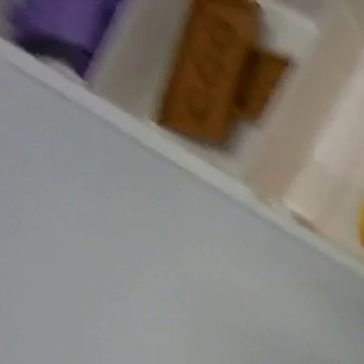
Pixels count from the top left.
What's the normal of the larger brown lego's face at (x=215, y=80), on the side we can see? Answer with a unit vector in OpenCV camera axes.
x=-0.60, y=-0.26, z=-0.76
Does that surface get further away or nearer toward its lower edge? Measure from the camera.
Nearer.
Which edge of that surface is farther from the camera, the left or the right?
The left edge.
